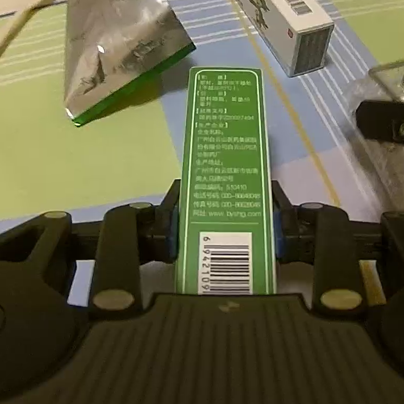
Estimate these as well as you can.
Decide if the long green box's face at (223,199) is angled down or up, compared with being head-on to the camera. Up.
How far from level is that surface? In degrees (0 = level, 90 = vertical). 2°.
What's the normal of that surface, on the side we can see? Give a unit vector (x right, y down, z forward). (-0.04, -0.36, -0.93)
